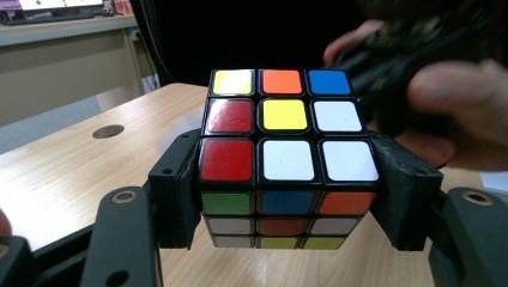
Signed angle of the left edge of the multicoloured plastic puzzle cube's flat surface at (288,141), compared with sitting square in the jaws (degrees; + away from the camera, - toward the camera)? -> -1
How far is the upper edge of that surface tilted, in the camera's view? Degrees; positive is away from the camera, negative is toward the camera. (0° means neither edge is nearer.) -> 37
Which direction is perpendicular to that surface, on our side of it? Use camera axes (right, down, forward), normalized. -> [0.02, -0.59, -0.81]
